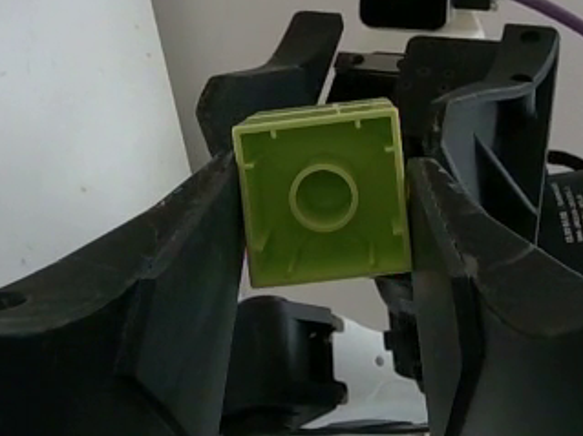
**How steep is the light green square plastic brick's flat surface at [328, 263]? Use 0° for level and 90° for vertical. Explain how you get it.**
Normal (right, down, forward): [-0.07, 0.17, -0.98]
Up: [0.97, -0.13, -0.20]
Result: 84°

